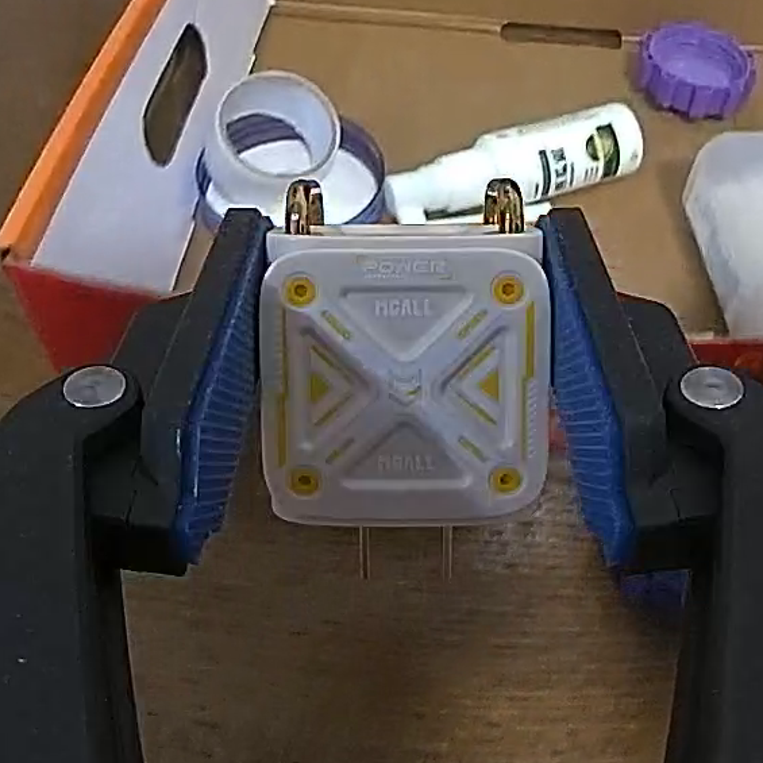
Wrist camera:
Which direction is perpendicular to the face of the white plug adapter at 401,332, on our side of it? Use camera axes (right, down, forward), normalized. (0.01, -0.07, -1.00)
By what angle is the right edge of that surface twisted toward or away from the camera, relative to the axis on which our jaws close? away by 1 deg
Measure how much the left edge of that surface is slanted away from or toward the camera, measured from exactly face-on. toward by 2 deg
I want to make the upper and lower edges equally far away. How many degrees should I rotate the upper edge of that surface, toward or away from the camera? turn it toward the camera by 7 deg
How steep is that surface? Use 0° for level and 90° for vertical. 28 deg
